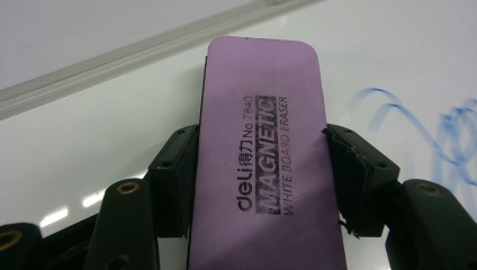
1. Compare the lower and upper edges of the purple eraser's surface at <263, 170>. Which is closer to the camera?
lower
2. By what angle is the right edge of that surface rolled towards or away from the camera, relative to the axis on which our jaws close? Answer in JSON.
{"direction": "away", "degrees": 3}
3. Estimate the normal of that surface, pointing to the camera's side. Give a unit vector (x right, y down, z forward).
x=0.06, y=-0.36, z=-0.93
